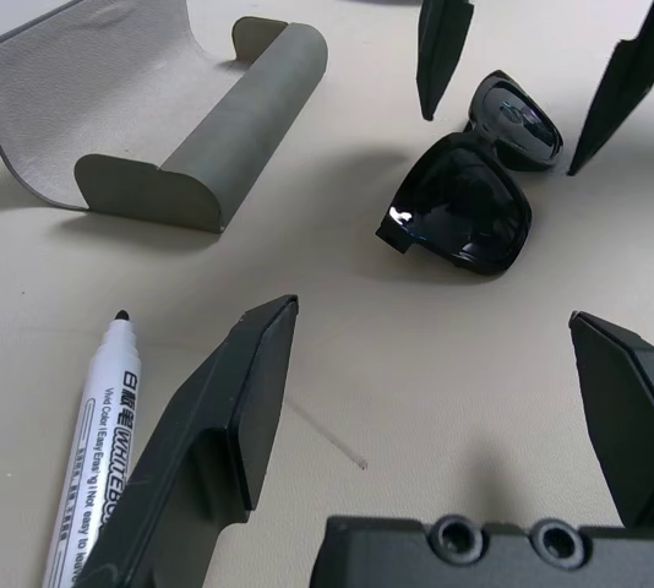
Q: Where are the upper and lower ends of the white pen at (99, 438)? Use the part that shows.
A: (126, 312) and (66, 587)
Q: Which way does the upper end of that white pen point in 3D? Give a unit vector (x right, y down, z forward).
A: (-0.11, -0.72, 0.69)
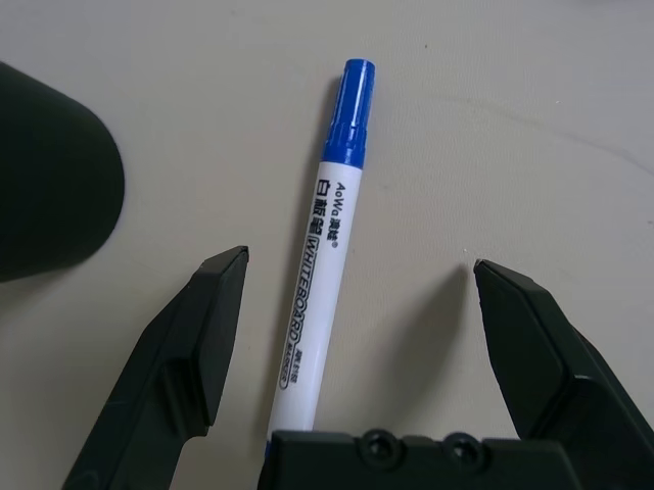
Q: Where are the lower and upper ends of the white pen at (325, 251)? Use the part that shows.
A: (289, 446) and (362, 59)
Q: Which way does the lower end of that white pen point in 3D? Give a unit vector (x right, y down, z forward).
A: (-0.18, 0.98, 0.05)
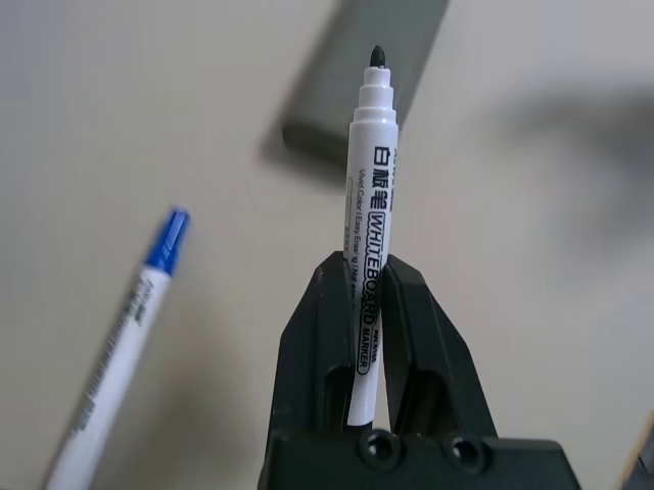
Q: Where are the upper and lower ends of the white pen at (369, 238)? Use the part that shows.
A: (374, 46) and (364, 427)
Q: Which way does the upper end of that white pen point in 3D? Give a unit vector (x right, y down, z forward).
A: (0.01, -0.99, -0.14)
